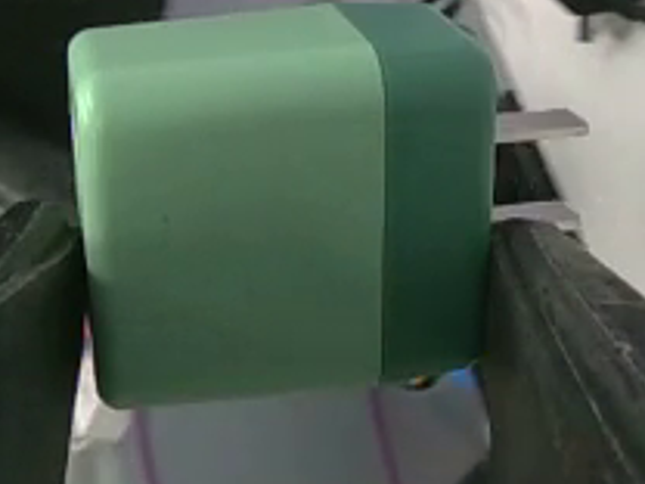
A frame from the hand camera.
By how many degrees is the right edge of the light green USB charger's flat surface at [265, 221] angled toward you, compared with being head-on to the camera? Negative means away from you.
-7

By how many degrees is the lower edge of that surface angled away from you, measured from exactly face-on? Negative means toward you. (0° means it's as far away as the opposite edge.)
19

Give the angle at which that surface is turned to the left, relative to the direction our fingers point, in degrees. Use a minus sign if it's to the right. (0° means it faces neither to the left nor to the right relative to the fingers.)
-11

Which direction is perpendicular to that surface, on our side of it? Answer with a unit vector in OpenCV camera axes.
x=0.16, y=0.34, z=-0.93

